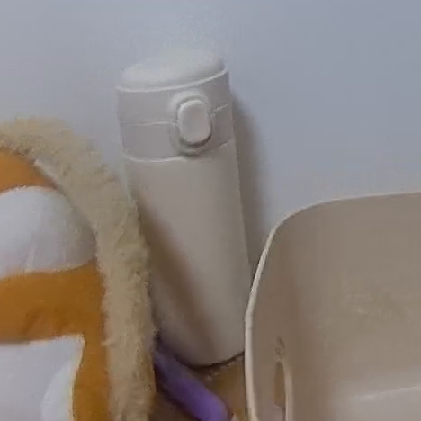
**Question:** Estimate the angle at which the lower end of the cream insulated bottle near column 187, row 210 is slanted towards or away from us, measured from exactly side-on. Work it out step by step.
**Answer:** Ends: lower column 220, row 363; upper column 164, row 56
Axis, upper to lower (right, down, forward): x=0.17, y=0.90, z=0.40
Result: away by 24 degrees

